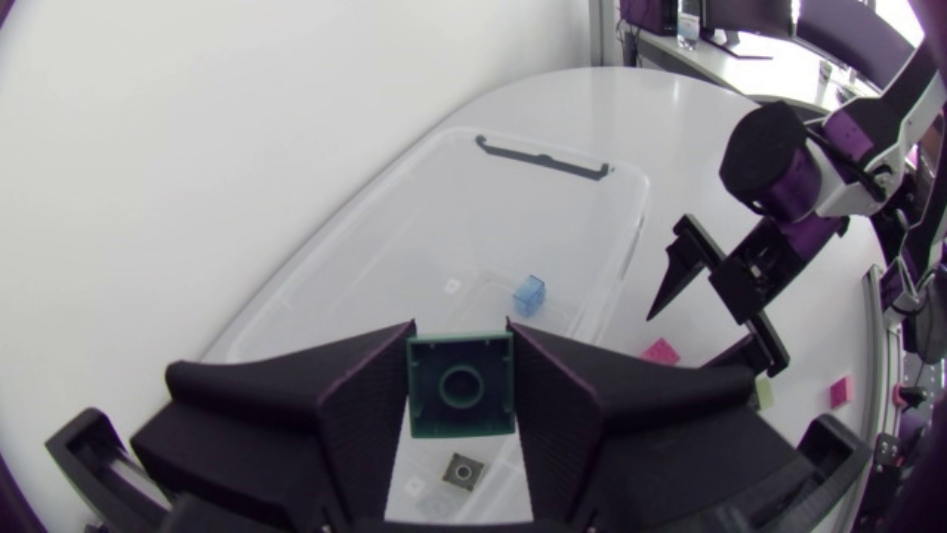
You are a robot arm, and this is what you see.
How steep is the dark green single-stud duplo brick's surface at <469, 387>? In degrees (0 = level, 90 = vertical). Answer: 37 degrees
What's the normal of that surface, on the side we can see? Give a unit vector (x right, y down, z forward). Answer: x=0.02, y=-0.02, z=-1.00
